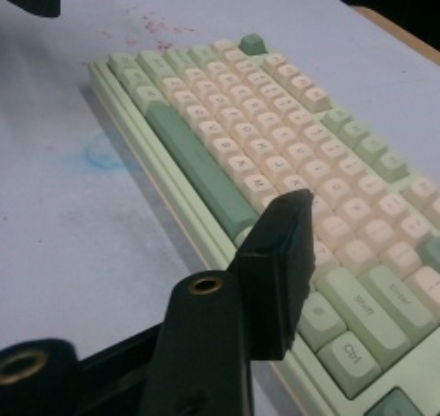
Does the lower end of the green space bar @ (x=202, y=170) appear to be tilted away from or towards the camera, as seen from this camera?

Towards the camera.

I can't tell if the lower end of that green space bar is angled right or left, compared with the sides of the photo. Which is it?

Right.

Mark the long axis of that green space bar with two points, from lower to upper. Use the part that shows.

(x=247, y=230) and (x=151, y=104)

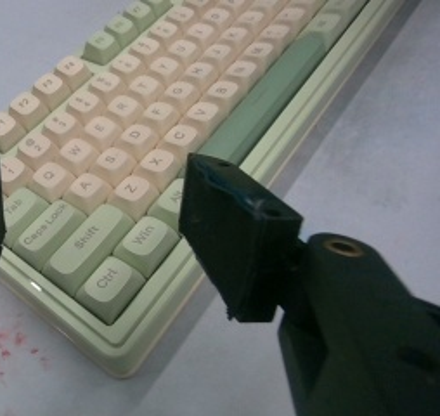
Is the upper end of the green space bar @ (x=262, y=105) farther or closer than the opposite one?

Farther.

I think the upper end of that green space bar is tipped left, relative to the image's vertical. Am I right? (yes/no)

No.

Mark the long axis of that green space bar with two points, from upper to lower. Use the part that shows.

(x=319, y=36) and (x=214, y=162)

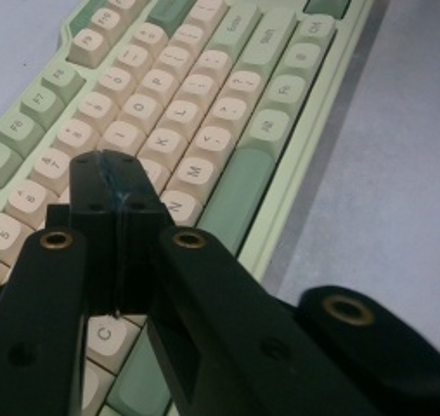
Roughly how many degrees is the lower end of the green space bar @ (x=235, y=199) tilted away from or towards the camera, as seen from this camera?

Towards the camera by 33°.

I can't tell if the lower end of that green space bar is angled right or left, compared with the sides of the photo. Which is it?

Left.

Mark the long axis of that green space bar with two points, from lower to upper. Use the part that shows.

(x=214, y=246) and (x=258, y=149)

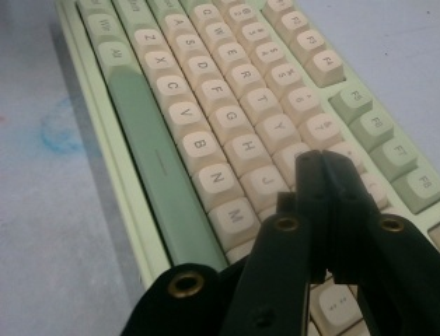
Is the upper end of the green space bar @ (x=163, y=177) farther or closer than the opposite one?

Farther.

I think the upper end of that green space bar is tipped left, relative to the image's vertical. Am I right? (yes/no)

Yes.

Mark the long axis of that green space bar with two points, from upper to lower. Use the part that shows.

(x=119, y=67) and (x=204, y=277)

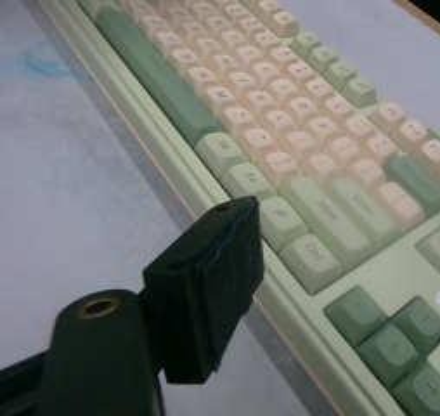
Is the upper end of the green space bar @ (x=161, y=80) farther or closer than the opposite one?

Farther.

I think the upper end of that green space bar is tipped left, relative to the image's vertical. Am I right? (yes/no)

Yes.

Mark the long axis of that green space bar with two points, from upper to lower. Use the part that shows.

(x=104, y=9) and (x=208, y=139)

